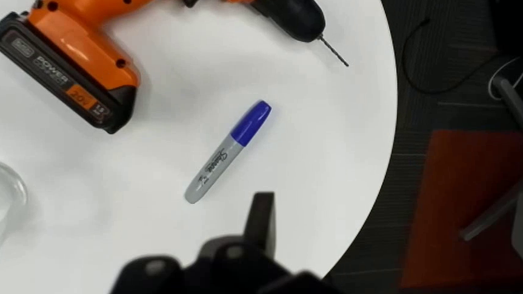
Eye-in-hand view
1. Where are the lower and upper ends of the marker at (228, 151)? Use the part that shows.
(187, 201) and (268, 103)
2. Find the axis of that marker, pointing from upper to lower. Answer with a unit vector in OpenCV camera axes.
(-0.63, 0.74, 0.23)
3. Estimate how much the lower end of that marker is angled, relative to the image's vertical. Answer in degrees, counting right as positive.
-40
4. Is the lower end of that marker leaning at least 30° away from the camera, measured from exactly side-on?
No
